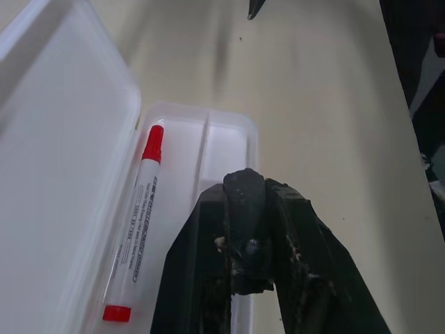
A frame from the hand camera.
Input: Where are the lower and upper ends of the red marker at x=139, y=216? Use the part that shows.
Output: x=116, y=321 and x=159, y=125
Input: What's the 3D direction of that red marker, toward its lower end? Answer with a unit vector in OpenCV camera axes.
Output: (-0.07, 0.87, -0.49)
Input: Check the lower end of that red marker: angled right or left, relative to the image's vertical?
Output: Left
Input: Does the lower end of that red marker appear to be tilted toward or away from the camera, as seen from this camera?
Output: Toward
